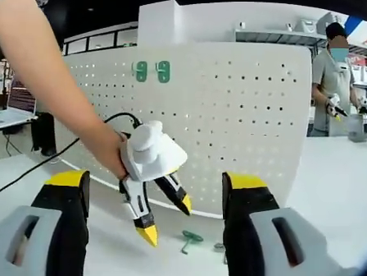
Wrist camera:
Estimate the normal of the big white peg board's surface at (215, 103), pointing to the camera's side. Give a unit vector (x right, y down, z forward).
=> x=-0.29, y=0.26, z=-0.92
